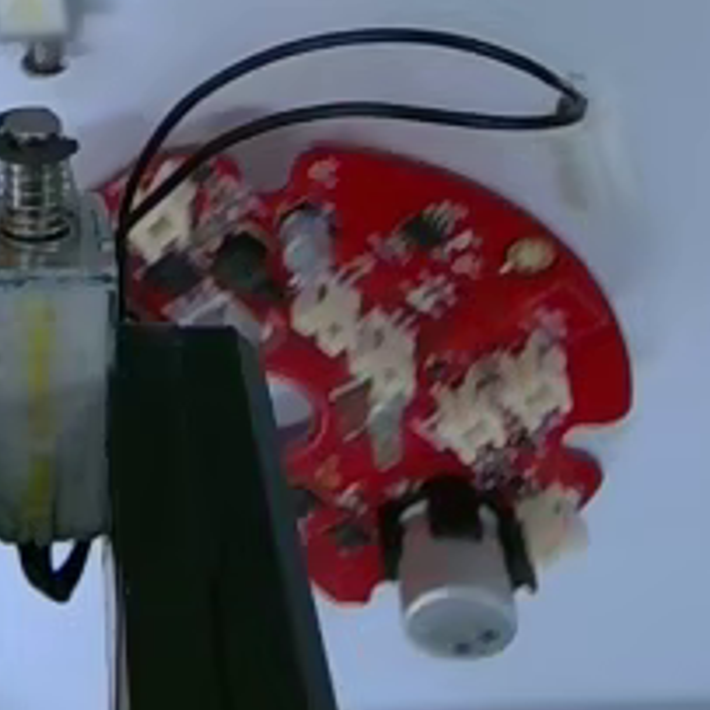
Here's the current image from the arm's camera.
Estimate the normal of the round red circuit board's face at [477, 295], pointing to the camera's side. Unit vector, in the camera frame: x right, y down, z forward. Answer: x=0.06, y=0.76, z=-0.65
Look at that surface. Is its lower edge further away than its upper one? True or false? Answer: true
